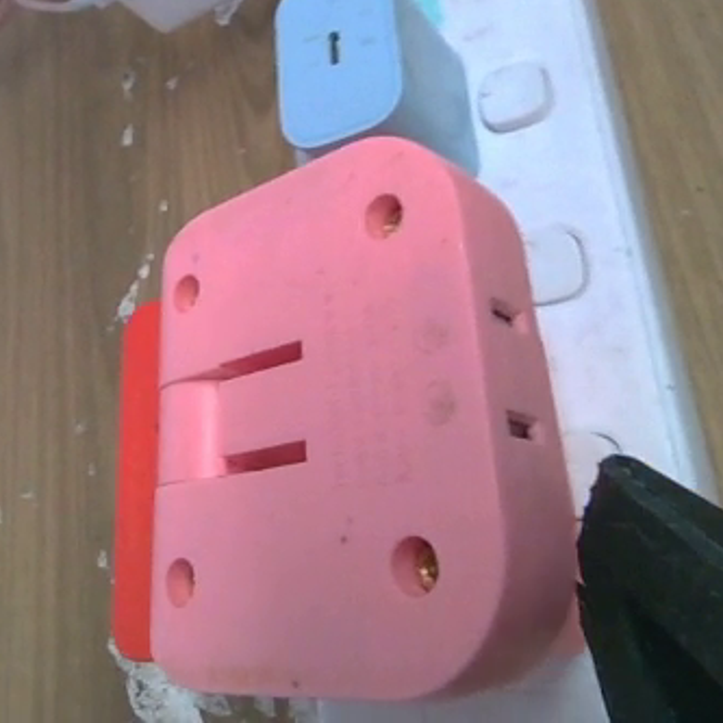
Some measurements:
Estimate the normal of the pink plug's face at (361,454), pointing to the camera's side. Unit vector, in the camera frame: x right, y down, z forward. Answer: (-0.59, -0.20, -0.79)
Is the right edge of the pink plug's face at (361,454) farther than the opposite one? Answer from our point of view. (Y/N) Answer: N
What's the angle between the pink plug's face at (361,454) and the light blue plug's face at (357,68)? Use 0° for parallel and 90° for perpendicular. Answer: 11 degrees
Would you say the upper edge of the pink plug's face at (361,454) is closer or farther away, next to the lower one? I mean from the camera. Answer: Farther away
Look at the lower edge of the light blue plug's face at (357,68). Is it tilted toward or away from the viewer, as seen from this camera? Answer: Toward
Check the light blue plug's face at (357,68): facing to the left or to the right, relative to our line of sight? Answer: Left
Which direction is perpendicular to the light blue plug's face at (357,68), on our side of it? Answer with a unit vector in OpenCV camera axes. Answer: (-0.42, -0.22, -0.88)
